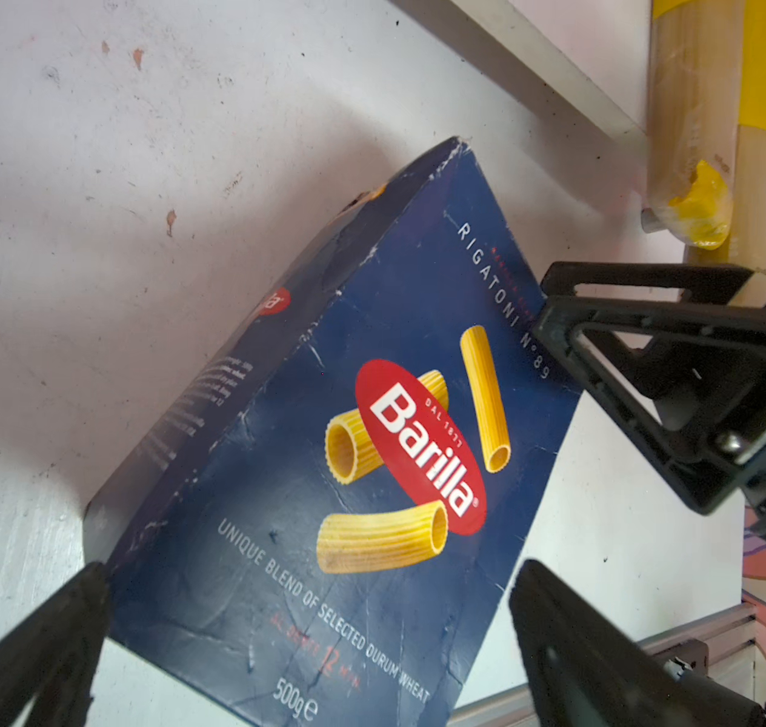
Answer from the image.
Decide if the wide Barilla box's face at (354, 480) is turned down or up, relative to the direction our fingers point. up
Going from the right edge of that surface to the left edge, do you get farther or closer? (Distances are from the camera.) closer
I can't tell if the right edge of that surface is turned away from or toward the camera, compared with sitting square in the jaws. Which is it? away
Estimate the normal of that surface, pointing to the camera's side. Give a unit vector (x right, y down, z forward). x=0.67, y=0.00, z=-0.75
